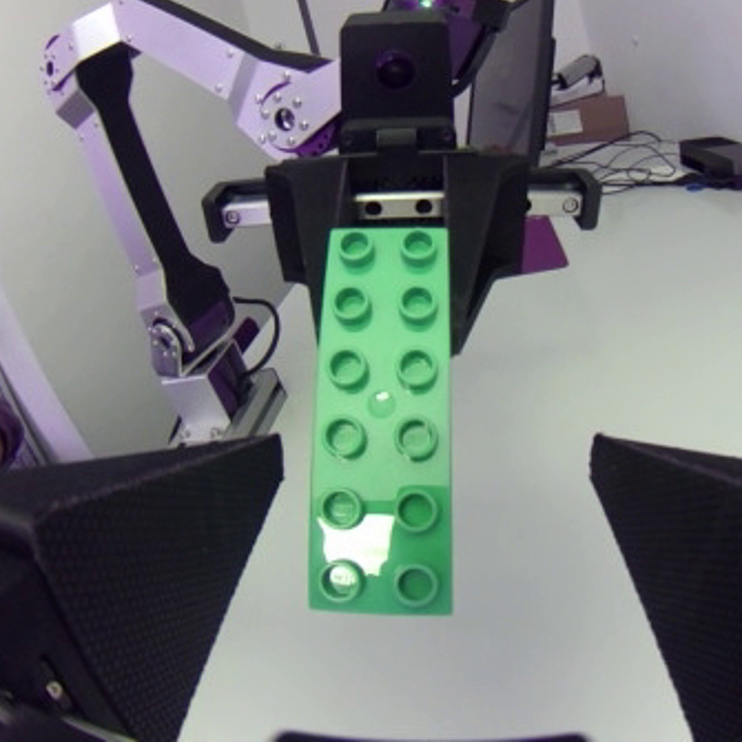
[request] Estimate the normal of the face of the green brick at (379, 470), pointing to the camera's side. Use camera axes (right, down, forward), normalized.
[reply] (-0.14, -0.32, -0.94)
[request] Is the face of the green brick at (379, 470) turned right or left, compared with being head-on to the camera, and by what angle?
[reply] left by 8°
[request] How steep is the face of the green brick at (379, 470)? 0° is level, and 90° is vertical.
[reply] 39°
